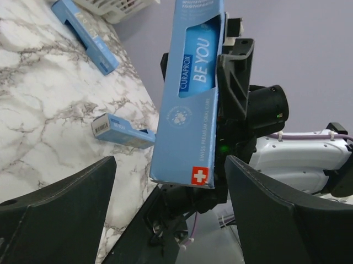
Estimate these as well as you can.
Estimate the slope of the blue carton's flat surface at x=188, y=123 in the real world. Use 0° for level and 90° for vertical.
77°

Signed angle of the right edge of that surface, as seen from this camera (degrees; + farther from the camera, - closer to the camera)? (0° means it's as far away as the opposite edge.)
-10

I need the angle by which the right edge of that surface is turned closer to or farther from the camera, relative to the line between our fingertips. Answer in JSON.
{"direction": "closer", "degrees": 12}

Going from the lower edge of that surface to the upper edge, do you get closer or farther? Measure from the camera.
farther

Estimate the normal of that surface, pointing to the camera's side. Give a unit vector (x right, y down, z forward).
x=-0.22, y=-0.34, z=-0.91

